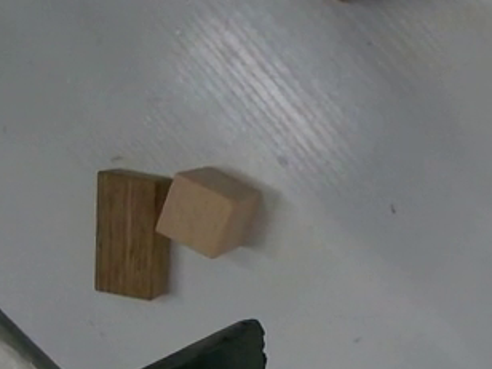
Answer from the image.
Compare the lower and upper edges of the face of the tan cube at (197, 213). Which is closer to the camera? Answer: Upper.
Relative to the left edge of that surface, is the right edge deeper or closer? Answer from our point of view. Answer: Closer.
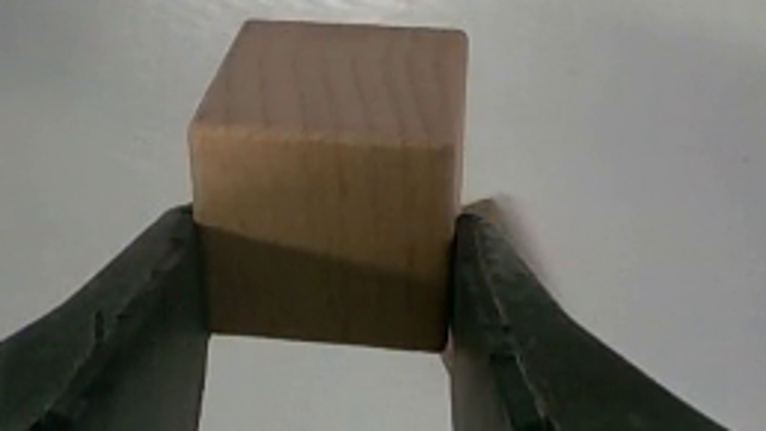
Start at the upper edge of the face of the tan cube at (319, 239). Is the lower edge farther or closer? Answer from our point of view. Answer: Farther.
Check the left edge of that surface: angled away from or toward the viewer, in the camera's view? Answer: Away.
